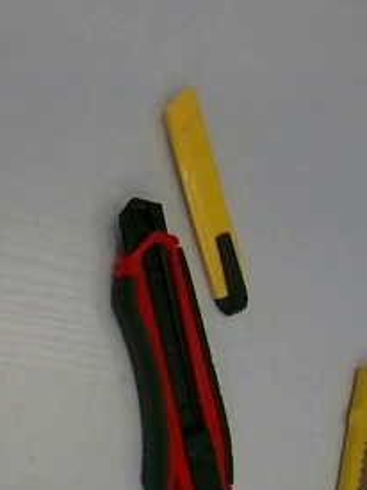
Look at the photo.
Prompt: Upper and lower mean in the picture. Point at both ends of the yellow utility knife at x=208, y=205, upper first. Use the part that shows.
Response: x=177, y=93 and x=237, y=313

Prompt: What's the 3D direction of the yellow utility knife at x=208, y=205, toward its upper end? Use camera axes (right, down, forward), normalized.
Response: [-0.29, -0.93, -0.21]

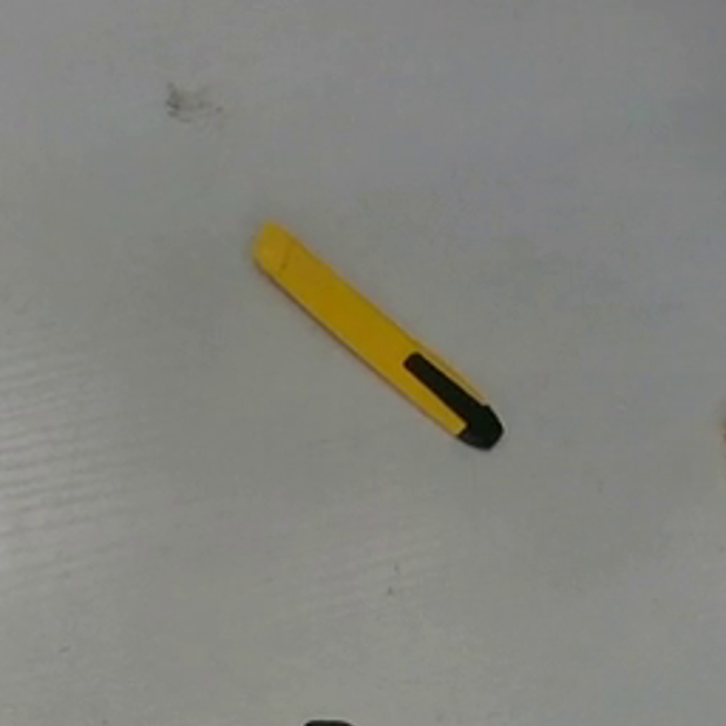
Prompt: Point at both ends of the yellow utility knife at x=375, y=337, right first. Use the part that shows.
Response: x=496, y=442 and x=255, y=235

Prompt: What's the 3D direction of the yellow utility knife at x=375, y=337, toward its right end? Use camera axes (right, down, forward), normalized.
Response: [0.75, 0.66, 0.00]

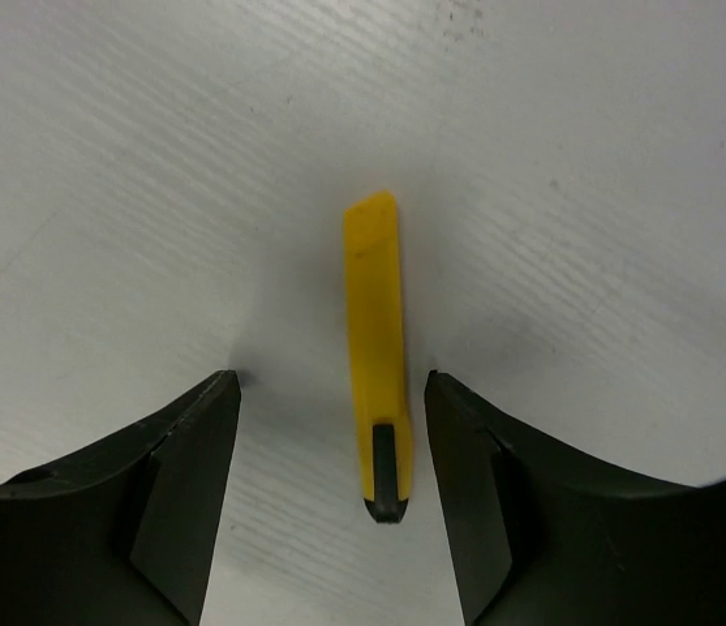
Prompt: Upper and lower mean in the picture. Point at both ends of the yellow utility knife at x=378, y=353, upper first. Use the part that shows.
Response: x=367, y=193 and x=388, y=522

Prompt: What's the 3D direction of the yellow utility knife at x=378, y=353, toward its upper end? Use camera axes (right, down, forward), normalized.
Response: [-0.07, -0.94, -0.34]

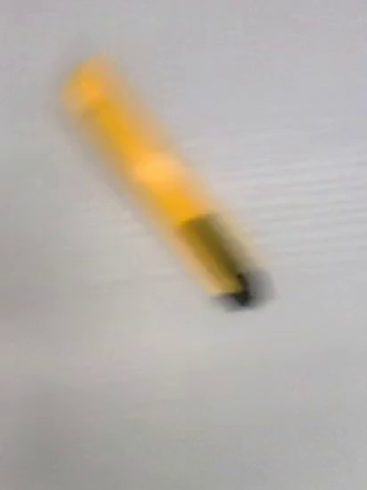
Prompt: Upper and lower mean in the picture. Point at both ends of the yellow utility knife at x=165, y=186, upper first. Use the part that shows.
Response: x=77, y=66 and x=251, y=304

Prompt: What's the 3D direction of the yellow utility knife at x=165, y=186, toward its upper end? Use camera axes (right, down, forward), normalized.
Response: [-0.58, -0.78, -0.22]

